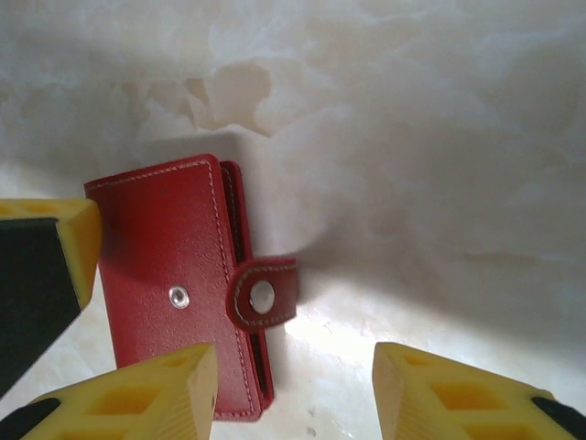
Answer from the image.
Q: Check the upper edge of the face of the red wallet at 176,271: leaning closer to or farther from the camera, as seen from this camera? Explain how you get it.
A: Normal (right, down, forward): x=-0.36, y=0.13, z=-0.92
Result: closer
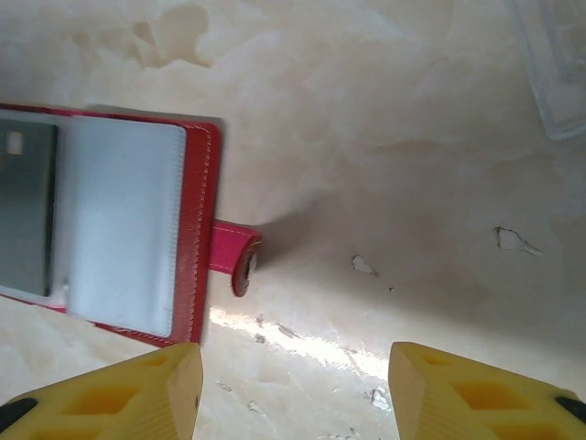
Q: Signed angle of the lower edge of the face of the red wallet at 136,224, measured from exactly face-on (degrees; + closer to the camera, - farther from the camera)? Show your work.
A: Normal (right, down, forward): x=-0.24, y=0.07, z=-0.97
Result: -6
